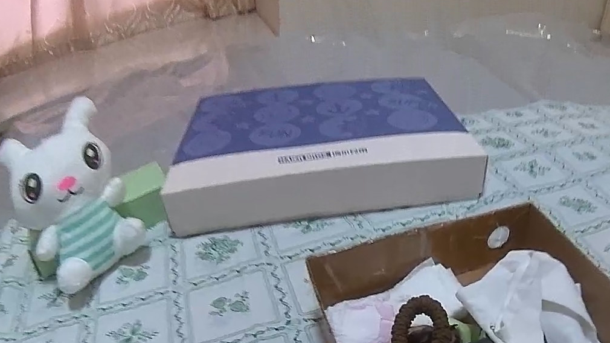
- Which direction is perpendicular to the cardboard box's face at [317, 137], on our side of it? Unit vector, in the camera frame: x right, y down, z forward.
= [-0.09, -0.86, -0.51]
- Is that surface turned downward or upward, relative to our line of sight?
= upward
